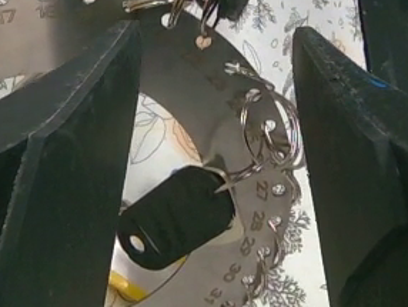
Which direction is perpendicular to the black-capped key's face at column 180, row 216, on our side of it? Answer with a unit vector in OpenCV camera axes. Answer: [-0.19, 0.17, -0.97]
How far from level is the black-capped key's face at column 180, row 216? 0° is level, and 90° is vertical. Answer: 47°
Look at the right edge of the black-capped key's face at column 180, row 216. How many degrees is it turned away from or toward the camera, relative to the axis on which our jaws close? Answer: 9° toward the camera
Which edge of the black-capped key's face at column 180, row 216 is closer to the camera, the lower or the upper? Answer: the upper edge
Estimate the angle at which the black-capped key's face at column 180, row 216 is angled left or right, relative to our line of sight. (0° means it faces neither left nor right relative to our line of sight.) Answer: 14° left
